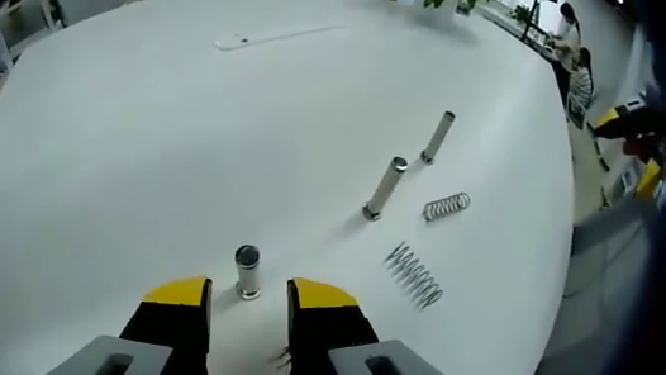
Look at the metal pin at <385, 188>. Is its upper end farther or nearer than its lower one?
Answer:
Nearer.
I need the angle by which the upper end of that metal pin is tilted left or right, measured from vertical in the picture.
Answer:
Right by 31°.
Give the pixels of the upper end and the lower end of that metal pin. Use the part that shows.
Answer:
<402, 158> and <367, 218>
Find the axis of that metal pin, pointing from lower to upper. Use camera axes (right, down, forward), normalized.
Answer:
(0.22, -0.59, -0.78)
